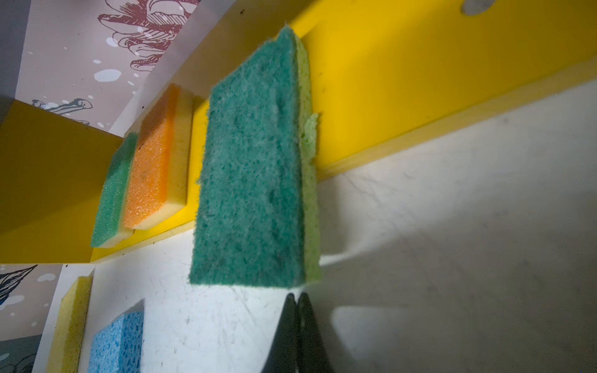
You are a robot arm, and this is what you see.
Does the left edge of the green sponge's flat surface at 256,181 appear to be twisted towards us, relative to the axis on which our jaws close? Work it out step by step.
Normal (right, down, forward): (-0.58, -0.23, -0.78)
Line between the fingertips: (1.00, 0.00, 0.01)
Result: no
